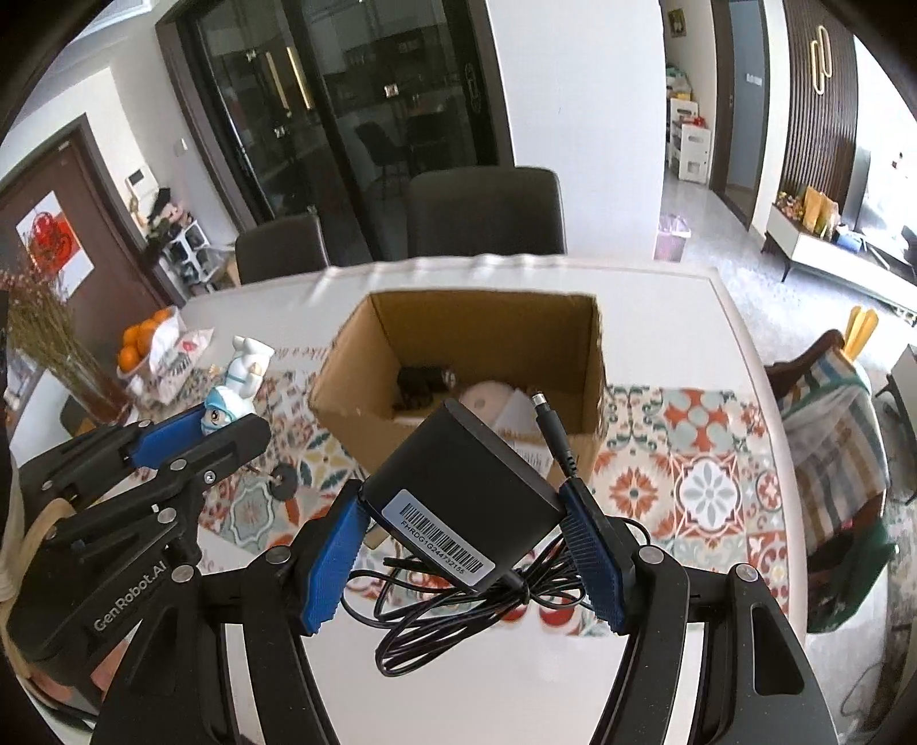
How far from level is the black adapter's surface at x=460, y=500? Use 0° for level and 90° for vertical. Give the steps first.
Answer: Normal (right, down, forward): x=-0.04, y=-0.03, z=-1.00
Up: x=-0.19, y=-0.64, z=-0.74
Result: 40 degrees
